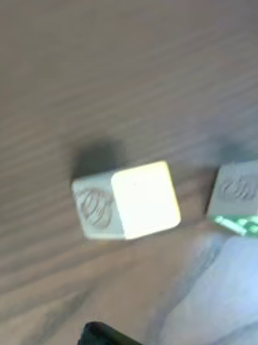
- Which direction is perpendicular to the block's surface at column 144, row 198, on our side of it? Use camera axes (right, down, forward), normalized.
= (0.65, -0.09, -0.75)
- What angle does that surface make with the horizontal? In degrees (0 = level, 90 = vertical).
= 2 degrees.
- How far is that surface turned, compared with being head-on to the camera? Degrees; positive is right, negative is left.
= 42
